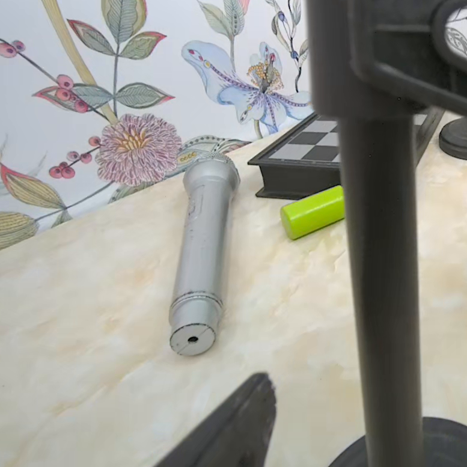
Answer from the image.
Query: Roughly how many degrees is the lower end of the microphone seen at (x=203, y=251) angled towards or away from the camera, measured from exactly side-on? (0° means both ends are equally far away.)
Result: 56 deg towards
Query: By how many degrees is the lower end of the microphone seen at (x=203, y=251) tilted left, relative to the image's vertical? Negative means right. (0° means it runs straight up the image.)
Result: 6
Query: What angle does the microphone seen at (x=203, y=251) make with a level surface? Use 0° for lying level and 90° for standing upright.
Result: 4 deg
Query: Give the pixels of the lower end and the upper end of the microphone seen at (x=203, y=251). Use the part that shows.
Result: (x=192, y=356) and (x=213, y=154)
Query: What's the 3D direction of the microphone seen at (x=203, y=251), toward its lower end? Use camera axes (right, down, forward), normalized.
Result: [0.01, 0.57, -0.82]
